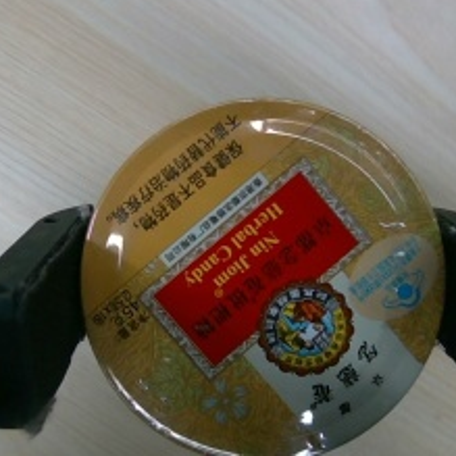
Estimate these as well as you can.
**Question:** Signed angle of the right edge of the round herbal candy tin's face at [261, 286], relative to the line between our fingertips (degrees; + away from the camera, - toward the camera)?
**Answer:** 1

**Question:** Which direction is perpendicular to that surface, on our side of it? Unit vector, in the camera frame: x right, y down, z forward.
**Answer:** [0.04, 0.03, -1.00]

